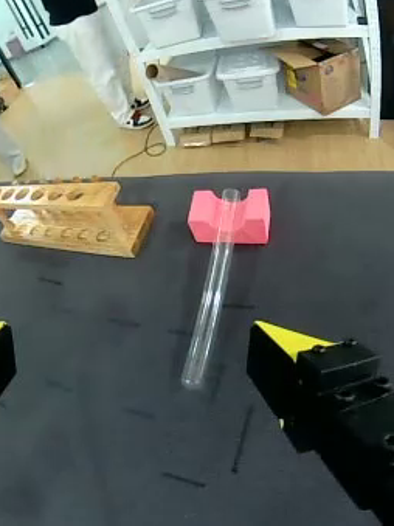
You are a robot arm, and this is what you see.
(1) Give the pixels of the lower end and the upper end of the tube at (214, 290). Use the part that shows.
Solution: (190, 389) and (232, 188)
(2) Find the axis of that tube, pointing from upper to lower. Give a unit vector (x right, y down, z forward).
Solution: (-0.20, 0.91, -0.37)
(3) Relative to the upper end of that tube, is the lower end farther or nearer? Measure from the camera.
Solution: Nearer.
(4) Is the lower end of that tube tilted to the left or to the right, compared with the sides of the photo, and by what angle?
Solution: To the left by 12 degrees.
